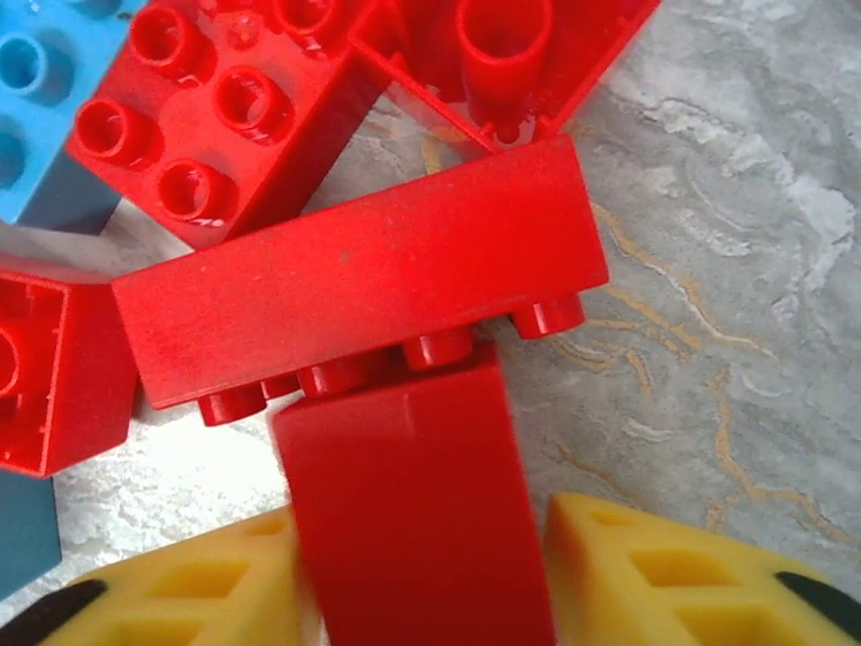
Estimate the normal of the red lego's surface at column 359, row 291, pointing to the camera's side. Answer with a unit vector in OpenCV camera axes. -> [-0.11, 0.09, -0.99]
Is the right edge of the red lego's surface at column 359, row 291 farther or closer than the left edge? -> closer
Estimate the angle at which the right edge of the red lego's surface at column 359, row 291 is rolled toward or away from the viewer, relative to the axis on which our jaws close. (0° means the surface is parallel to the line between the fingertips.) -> toward by 6°
